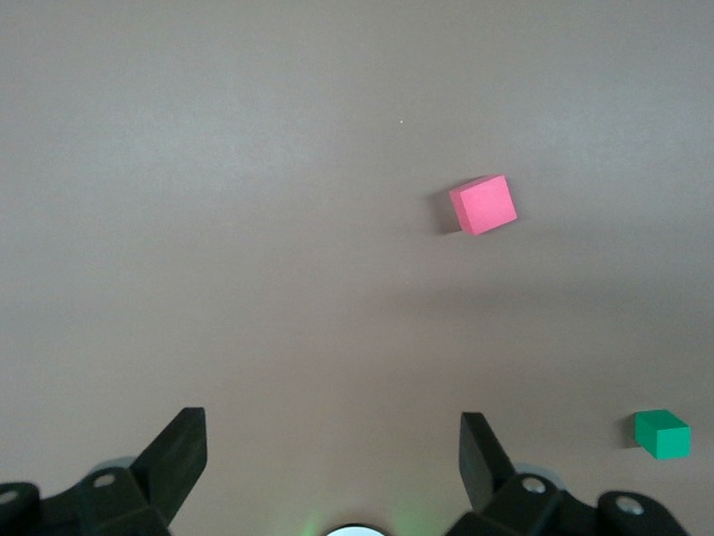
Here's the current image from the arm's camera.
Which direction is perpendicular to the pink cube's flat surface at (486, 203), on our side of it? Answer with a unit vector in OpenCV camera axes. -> x=0.01, y=0.19, z=-0.98
